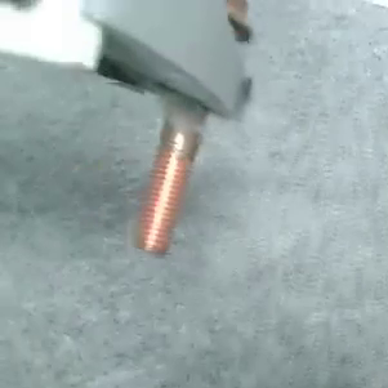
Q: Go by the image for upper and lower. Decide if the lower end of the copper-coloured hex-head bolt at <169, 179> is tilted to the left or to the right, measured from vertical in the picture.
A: To the left.
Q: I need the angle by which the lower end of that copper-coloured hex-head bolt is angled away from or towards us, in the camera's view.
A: Towards us by 1°.
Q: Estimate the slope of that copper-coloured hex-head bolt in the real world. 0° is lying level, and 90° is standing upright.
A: 43°.
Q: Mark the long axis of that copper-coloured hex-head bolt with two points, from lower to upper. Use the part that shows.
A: <149, 251> and <190, 106>
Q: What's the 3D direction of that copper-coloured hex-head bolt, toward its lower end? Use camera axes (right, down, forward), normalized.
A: [-0.29, 0.96, 0.00]
